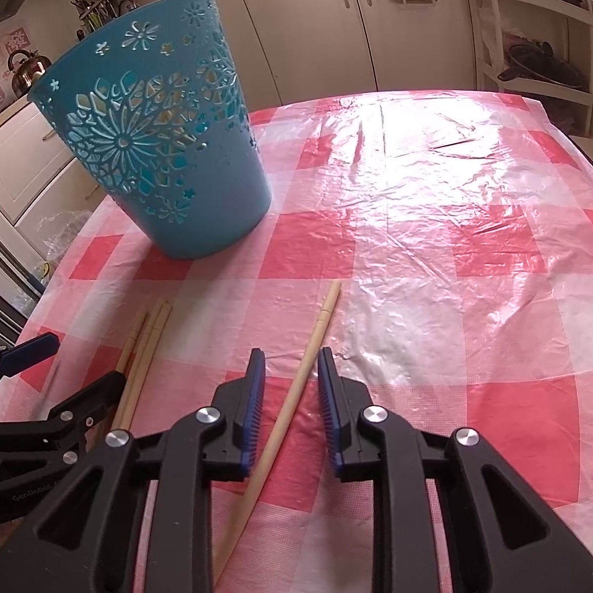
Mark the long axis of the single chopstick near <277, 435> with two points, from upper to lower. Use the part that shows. <338, 279> and <209, 581>
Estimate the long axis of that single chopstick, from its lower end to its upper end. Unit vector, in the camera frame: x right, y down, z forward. (0.36, -0.81, 0.47)
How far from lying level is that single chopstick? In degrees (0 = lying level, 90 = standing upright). 0°
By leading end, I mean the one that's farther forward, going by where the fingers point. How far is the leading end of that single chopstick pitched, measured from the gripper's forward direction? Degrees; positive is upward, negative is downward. 43
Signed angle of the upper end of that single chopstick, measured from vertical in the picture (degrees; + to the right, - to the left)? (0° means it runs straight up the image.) 23
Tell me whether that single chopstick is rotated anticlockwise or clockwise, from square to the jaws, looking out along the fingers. clockwise
